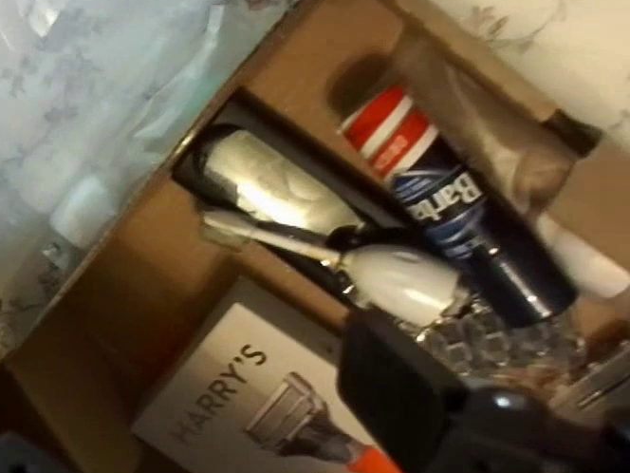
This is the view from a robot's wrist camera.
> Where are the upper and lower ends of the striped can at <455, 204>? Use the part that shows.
<366, 103> and <553, 316>
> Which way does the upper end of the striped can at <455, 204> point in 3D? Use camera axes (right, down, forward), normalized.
(-0.61, -0.78, -0.13)
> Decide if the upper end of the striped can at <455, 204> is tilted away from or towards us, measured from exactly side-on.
towards us
